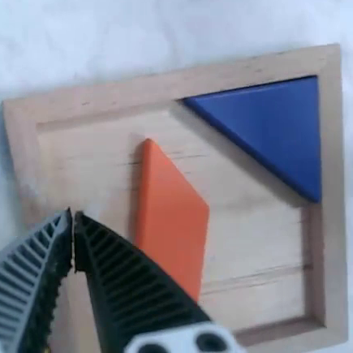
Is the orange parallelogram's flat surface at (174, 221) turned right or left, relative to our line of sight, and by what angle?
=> Right by 23°
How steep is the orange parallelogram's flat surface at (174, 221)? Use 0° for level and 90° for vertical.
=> 5°
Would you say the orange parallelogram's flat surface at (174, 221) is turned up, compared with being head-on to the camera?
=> No
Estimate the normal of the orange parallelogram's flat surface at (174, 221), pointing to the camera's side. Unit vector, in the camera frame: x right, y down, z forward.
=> x=0.39, y=0.14, z=-0.91
